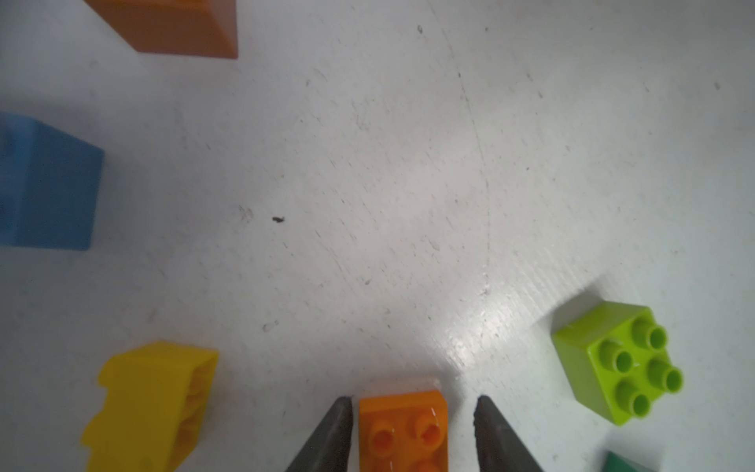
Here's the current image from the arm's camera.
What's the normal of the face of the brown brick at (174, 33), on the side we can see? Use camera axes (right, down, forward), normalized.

[0.07, 0.96, -0.28]

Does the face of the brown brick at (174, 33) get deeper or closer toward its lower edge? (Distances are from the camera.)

Deeper

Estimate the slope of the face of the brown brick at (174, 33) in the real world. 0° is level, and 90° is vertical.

78°

